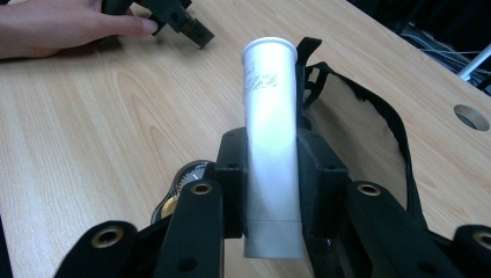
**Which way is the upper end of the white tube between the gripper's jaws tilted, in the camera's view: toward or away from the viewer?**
away from the viewer

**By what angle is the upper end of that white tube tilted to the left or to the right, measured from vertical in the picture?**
3° to the left

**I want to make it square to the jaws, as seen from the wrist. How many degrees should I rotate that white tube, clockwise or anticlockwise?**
turn it 1° clockwise

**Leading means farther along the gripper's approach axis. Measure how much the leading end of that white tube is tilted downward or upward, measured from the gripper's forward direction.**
54° upward

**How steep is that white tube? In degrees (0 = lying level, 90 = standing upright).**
18°

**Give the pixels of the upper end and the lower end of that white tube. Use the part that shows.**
x=265, y=37 and x=276, y=258

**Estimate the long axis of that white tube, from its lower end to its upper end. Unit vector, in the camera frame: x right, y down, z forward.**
[-0.01, -0.95, 0.31]

